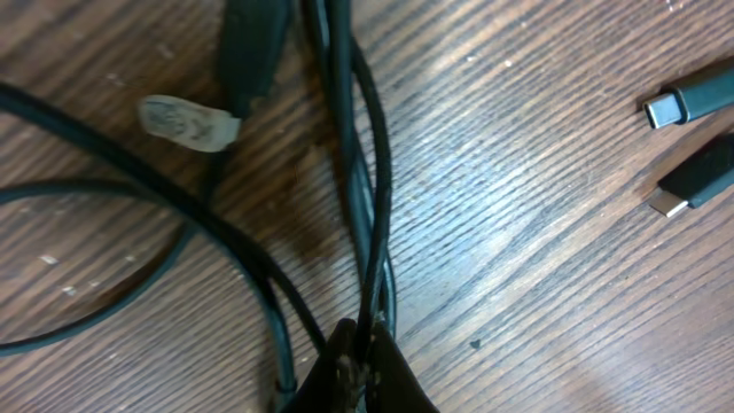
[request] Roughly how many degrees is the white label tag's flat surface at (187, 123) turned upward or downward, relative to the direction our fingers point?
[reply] 1 deg down.
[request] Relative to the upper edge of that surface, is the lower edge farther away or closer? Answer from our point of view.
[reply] Farther away.
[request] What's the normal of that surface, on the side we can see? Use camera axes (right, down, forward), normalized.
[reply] [0.10, 0.45, -0.89]
